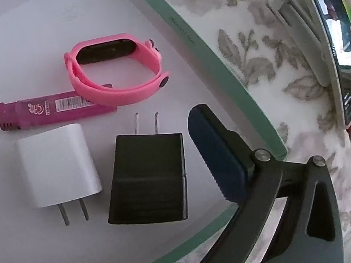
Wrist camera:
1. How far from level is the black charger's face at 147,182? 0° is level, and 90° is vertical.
3 degrees.
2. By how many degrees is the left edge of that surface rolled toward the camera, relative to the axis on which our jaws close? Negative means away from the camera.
-6
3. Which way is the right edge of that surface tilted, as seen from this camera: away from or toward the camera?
Away from the camera.
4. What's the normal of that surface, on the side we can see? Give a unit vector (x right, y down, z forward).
[0.24, -0.21, -0.95]
